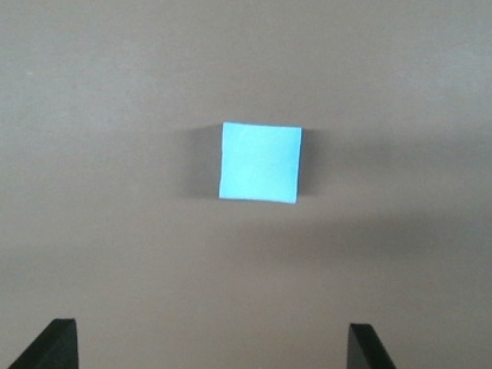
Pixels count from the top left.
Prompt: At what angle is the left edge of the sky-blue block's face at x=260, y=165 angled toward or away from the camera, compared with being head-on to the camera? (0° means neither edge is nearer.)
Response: 5° toward

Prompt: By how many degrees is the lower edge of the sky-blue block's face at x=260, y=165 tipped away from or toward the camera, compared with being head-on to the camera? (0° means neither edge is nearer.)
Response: 5° away

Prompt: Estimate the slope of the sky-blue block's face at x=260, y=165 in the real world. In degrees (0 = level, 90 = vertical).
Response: 2°

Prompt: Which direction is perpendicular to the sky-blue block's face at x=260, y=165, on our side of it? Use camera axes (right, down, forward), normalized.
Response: x=0.06, y=0.12, z=-0.99

